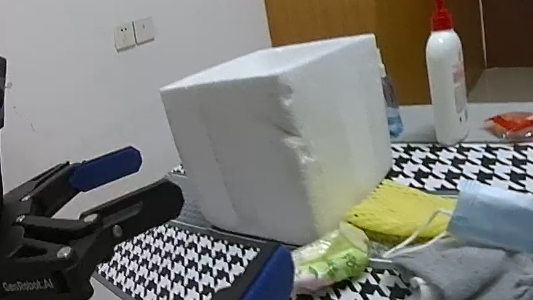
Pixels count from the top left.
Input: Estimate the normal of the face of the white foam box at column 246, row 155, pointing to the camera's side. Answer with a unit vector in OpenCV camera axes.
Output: x=-0.60, y=0.43, z=-0.67
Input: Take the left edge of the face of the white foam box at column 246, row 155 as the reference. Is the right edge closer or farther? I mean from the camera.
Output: Closer.
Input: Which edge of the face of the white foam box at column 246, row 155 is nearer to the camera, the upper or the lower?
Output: Upper.
